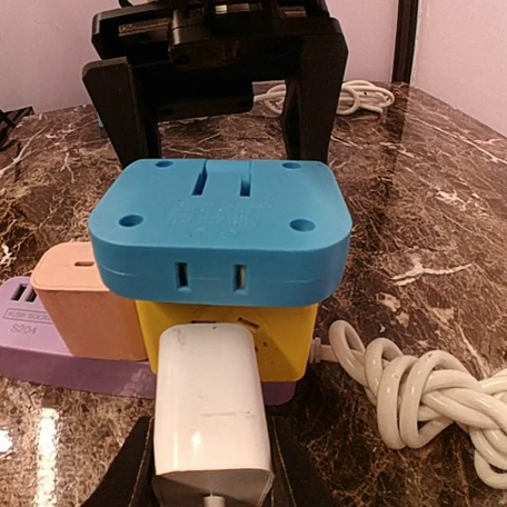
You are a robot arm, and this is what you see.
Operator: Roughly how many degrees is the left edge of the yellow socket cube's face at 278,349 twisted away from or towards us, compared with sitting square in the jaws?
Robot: 3° towards us.
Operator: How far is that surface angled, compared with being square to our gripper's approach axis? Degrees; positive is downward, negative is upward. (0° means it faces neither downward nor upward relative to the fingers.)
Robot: 8
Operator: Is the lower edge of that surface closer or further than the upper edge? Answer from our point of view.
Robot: Further.
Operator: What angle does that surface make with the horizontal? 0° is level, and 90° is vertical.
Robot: 86°.
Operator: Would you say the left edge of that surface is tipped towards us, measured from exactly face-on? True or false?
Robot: True.
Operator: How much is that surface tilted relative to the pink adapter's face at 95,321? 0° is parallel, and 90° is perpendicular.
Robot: 6°.
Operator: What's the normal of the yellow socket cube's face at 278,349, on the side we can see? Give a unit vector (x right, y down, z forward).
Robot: (0.14, 0.58, -0.80)
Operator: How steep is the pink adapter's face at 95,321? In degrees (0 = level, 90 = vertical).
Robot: 89°.
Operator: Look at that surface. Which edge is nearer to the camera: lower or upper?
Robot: The upper edge.
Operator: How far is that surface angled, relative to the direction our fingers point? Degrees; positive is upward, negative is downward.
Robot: -11
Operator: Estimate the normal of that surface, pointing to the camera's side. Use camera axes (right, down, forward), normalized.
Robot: (0.04, 0.62, -0.78)
